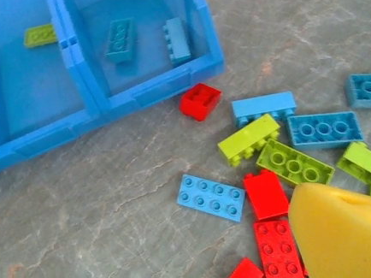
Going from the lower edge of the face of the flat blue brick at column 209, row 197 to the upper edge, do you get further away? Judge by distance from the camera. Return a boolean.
True
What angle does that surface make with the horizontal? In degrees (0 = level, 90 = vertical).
1 degree.
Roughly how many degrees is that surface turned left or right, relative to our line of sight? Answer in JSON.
{"direction": "left", "degrees": 2}
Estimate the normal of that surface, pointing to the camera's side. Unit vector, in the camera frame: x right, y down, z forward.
[-0.10, -0.32, -0.94]
